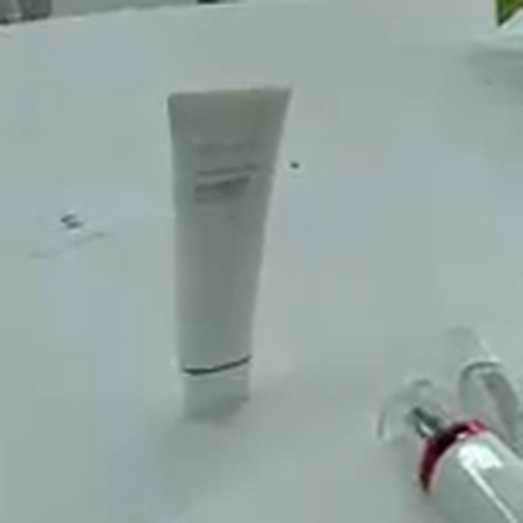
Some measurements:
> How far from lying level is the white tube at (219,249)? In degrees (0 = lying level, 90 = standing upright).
87°
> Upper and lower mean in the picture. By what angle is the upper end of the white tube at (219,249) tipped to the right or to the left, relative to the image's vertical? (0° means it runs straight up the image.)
3° right
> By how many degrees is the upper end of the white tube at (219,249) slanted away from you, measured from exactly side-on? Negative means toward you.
-31
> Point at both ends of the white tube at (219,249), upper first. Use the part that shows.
(230,82) and (213,416)
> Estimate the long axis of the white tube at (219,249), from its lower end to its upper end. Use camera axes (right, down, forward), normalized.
x=0.07, y=-0.86, z=-0.50
